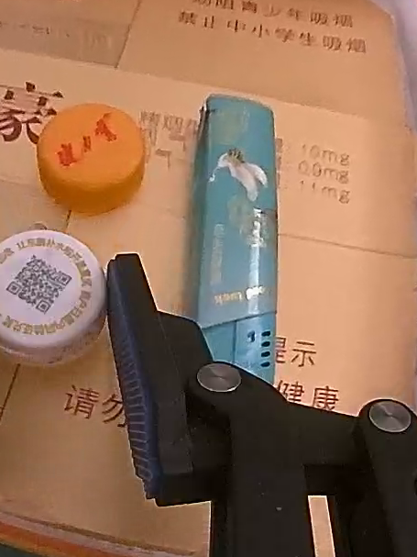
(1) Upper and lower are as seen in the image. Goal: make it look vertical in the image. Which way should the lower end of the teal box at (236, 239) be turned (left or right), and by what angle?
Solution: 0 deg
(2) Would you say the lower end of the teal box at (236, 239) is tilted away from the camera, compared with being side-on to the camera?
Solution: No
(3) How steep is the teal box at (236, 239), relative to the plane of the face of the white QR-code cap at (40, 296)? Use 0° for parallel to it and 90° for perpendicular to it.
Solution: 4 deg
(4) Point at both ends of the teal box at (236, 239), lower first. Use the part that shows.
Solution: (230, 384) and (233, 94)
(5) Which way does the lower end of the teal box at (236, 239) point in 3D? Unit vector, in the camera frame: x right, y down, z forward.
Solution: x=-0.03, y=0.92, z=-0.38
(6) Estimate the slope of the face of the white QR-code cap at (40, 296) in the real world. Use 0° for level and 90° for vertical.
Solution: 7 deg
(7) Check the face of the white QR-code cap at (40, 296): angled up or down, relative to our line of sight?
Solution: Up
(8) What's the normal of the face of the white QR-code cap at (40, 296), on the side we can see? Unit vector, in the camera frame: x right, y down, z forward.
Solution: x=0.16, y=-0.31, z=-0.94
